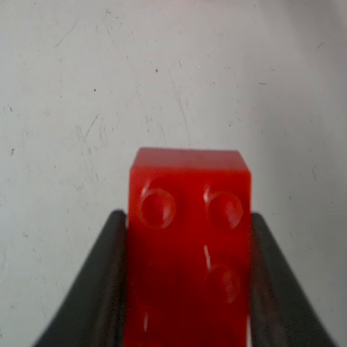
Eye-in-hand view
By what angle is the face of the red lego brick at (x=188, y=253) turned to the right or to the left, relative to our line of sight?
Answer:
right by 4 degrees
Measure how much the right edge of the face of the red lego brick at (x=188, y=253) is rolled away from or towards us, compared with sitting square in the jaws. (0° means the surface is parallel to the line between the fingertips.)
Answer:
away by 3 degrees
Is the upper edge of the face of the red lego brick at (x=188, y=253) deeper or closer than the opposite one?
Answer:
closer
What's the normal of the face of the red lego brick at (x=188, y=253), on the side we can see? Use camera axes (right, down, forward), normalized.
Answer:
[0.02, 0.18, -0.98]
